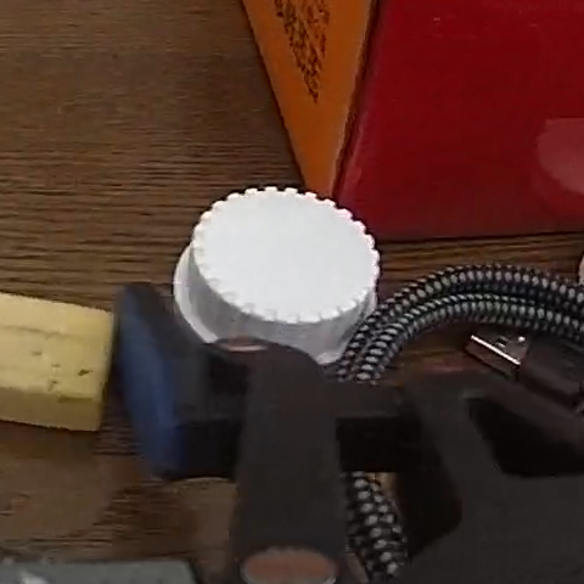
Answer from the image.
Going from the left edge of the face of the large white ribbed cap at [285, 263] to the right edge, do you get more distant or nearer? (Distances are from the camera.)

More distant

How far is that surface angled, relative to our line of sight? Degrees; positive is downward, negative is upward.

-43

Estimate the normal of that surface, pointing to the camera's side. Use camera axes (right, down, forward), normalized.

(0.20, -0.65, -0.73)

